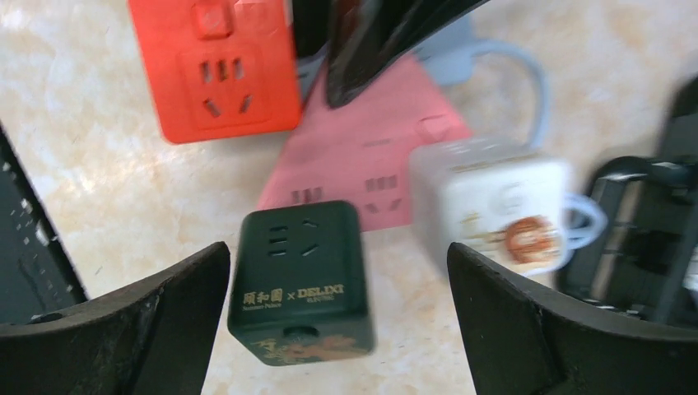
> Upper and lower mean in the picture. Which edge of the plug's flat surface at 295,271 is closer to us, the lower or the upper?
Lower
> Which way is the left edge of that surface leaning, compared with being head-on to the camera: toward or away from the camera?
Away
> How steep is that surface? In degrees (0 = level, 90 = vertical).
52 deg
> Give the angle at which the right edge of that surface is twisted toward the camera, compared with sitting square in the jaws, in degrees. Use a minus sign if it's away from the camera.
5
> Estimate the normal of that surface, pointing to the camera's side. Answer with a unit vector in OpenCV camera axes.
x=-0.08, y=-0.68, z=-0.73
